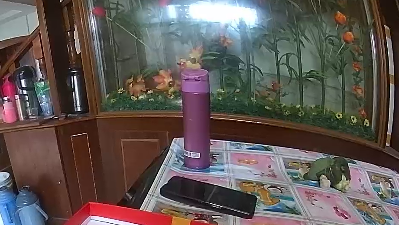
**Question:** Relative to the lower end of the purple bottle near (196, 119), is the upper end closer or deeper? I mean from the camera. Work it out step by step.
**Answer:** Ends: upper (195, 68); lower (195, 169)
Axis, lower to upper (right, down, forward): x=0.03, y=-0.99, z=-0.15
Result: Closer.

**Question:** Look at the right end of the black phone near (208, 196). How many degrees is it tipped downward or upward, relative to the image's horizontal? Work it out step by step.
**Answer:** Ends: right (254, 210); left (161, 184)
Result: 15° downward.

